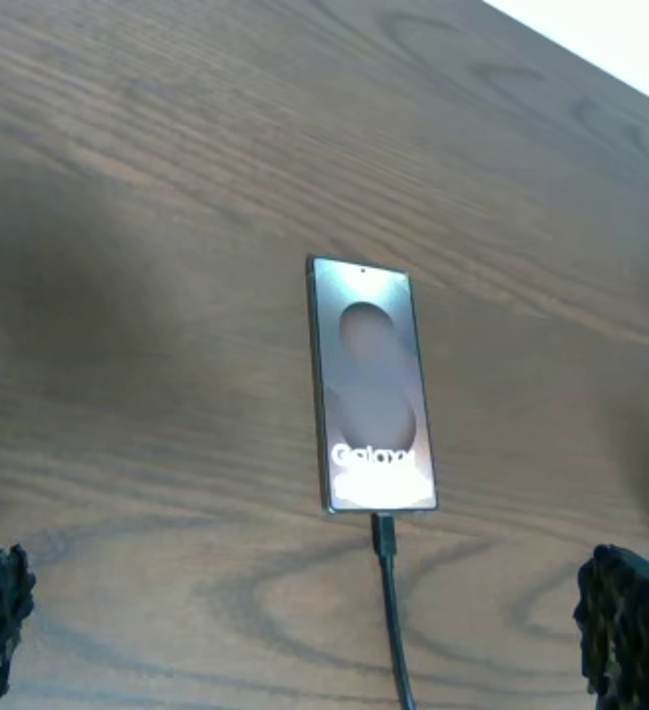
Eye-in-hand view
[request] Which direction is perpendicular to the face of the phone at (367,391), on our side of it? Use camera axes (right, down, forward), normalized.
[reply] (0.50, -0.32, -0.81)
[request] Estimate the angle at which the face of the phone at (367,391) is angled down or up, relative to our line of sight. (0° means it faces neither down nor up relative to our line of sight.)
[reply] up by 19°
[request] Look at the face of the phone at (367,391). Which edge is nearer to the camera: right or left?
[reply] the left edge
